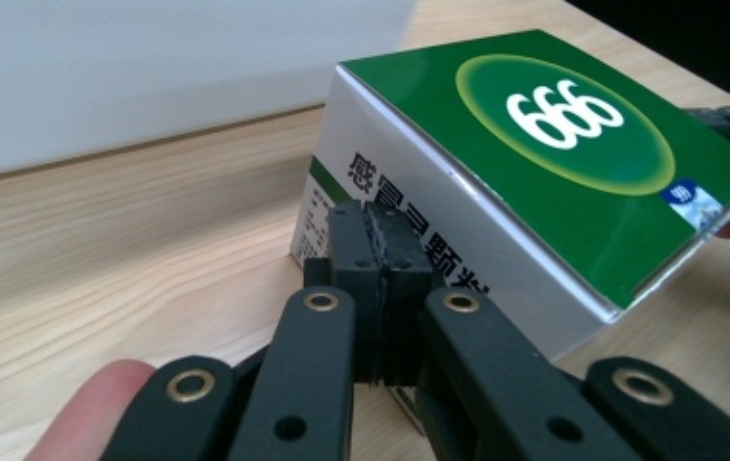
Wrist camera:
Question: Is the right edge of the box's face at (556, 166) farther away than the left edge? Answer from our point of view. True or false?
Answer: True

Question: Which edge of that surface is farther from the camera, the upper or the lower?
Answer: The upper edge

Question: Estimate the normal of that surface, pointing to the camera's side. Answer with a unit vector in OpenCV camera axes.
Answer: [0.26, -0.62, -0.74]

